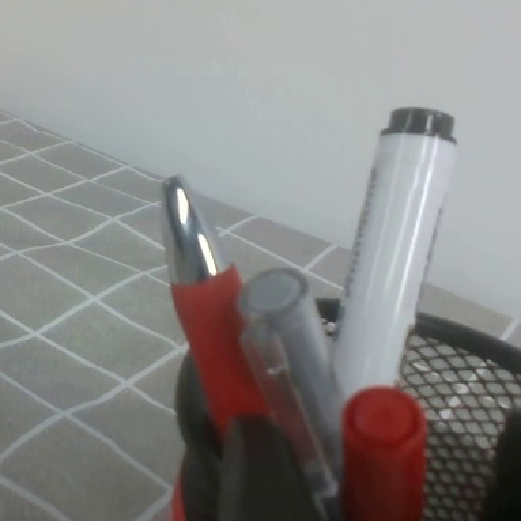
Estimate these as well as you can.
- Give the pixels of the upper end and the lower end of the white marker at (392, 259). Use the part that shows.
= (428, 109) and (359, 400)
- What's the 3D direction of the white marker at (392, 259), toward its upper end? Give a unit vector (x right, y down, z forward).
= [0.22, -0.96, 0.17]
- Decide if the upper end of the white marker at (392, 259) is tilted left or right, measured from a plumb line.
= left
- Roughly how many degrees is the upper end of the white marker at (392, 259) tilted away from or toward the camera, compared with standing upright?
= away by 33°
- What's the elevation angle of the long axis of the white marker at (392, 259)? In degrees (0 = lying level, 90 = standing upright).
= 57°
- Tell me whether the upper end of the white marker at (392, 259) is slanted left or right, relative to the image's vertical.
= right
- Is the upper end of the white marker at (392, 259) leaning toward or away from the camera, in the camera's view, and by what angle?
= away by 12°
